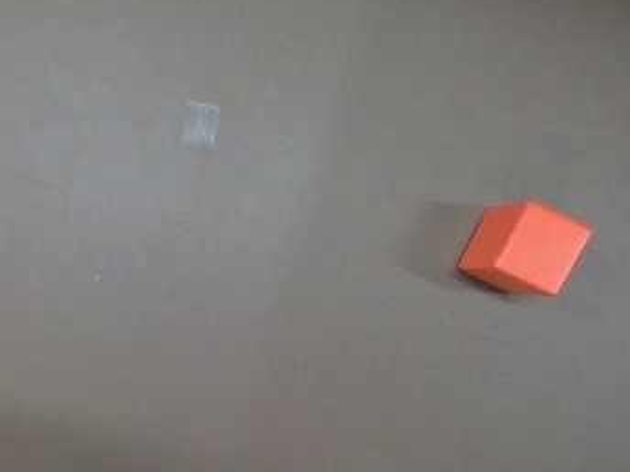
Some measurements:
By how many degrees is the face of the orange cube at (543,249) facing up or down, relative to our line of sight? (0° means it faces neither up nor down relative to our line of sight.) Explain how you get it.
Normal (right, down, forward): (0.32, 0.00, -0.95)
Result: 3° down
